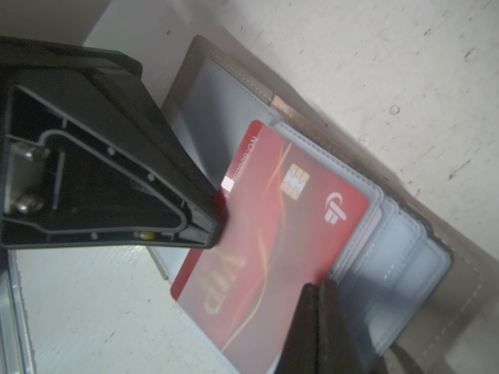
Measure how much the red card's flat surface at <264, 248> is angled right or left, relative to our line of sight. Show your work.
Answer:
Normal (right, down, forward): (-0.58, 0.06, -0.81)
Result: Left by 33°
